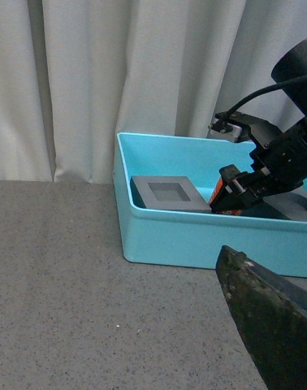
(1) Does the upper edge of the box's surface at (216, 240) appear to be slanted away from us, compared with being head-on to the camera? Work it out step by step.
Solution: Normal (right, down, forward): x=0.13, y=0.64, z=-0.76
Result: nope
